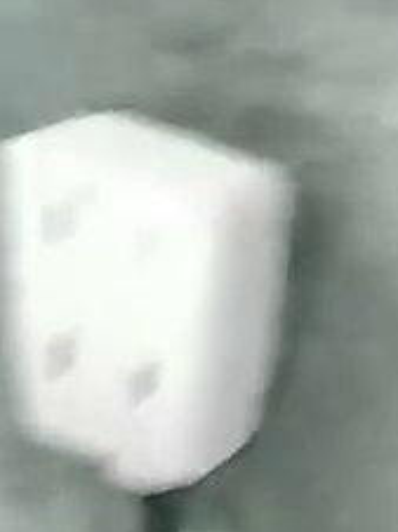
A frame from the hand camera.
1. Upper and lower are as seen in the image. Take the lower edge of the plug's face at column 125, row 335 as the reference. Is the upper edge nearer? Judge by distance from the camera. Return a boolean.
True
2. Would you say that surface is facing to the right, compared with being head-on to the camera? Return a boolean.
False
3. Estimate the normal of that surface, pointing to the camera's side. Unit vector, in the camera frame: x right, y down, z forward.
(-0.45, 0.27, -0.85)
